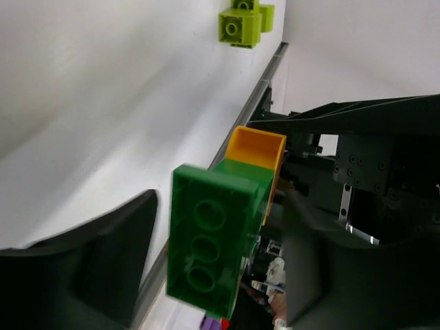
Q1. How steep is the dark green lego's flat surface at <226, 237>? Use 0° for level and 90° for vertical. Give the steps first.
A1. Normal (right, down, forward): (-0.33, 0.30, -0.89)
Up: (0.92, 0.25, -0.31)
Result: 87 deg

